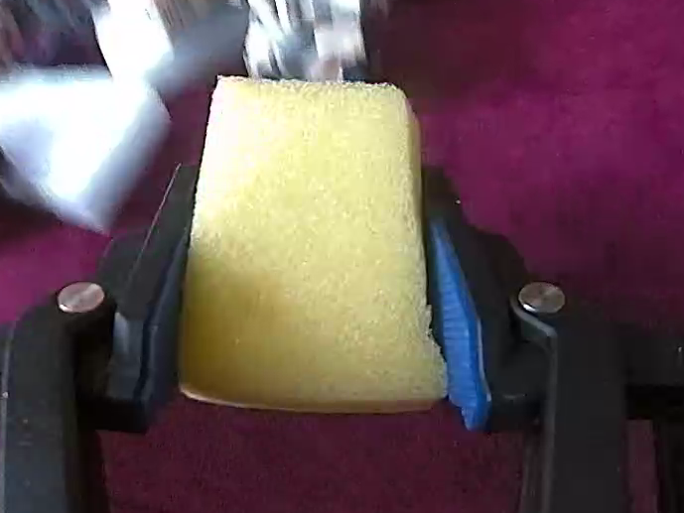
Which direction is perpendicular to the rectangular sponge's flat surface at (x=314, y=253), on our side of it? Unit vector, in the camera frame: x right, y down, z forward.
x=0.03, y=-0.29, z=-0.96

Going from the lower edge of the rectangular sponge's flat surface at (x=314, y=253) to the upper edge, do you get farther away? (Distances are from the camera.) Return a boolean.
True

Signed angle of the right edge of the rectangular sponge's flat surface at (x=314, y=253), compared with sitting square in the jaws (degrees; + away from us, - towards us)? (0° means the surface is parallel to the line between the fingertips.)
-1

